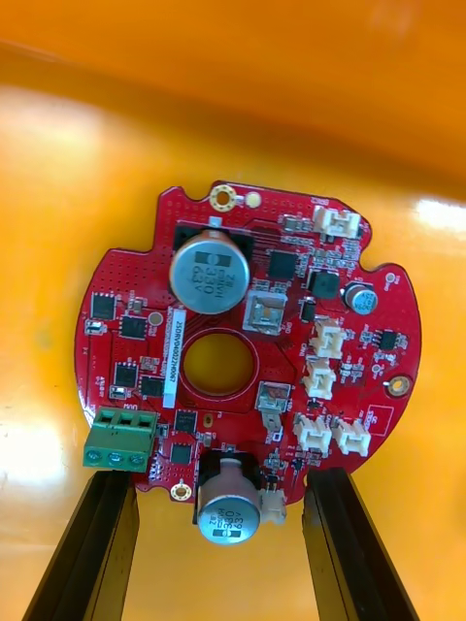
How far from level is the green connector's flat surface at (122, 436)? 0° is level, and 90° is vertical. 78°.
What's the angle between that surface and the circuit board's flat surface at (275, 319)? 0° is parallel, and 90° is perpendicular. 77°.
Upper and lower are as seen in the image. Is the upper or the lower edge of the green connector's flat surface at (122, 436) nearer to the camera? Lower.
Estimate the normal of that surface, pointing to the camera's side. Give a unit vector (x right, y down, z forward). [0.18, -0.84, -0.50]
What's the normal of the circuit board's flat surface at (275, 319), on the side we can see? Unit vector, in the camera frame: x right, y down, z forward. [0.06, 0.32, -0.95]
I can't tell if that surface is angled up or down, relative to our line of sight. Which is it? Down.
